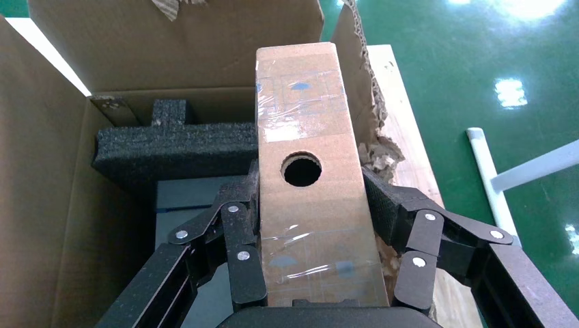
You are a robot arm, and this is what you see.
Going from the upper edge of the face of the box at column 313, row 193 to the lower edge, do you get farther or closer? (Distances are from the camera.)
closer
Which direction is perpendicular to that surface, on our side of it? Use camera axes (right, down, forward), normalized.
(-0.04, -0.41, -0.91)
